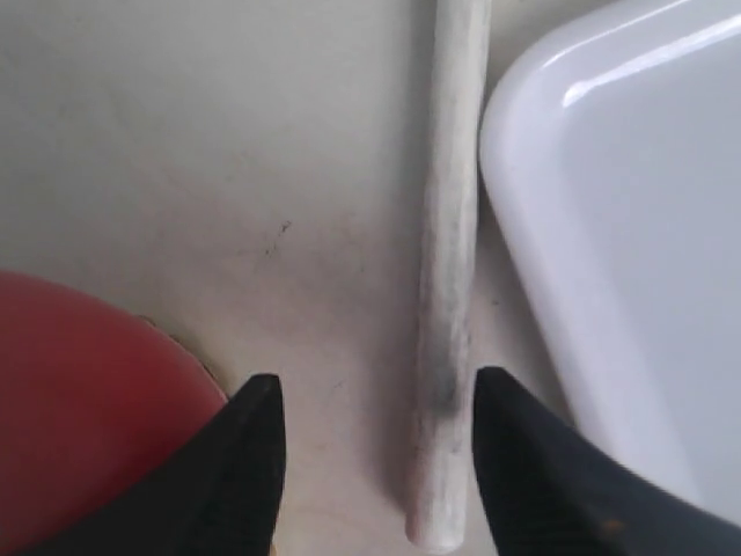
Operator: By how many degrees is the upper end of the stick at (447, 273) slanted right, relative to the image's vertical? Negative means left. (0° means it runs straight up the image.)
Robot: 3
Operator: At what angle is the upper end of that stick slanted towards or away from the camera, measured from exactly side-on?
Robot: 5 degrees away from the camera
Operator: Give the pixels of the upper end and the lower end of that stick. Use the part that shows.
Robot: (463, 0) and (432, 552)
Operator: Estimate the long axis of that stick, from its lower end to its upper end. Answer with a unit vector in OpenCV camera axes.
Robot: x=0.07, y=-1.00, z=0.06
